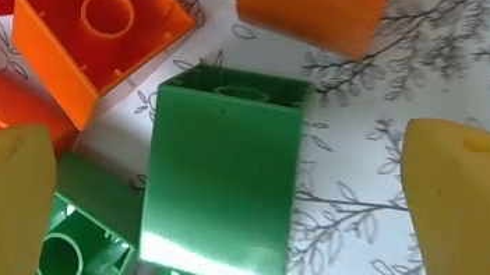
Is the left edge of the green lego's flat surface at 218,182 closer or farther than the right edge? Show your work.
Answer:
Normal (right, down, forward): [-0.20, 0.26, -0.95]
Result: Farther.
